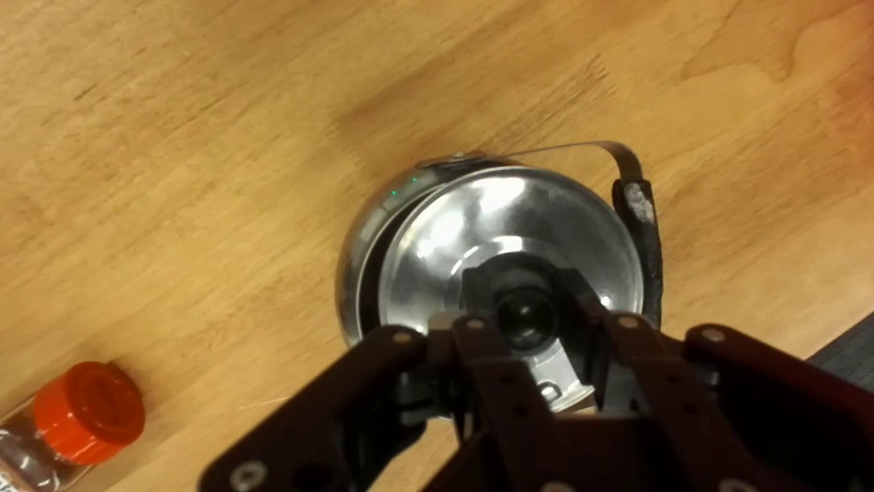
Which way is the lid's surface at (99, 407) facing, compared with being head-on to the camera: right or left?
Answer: right
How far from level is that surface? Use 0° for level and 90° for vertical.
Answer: 84°
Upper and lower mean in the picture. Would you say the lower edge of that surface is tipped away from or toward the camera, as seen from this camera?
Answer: toward
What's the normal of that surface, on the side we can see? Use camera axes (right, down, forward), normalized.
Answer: x=0.82, y=-0.57, z=-0.07
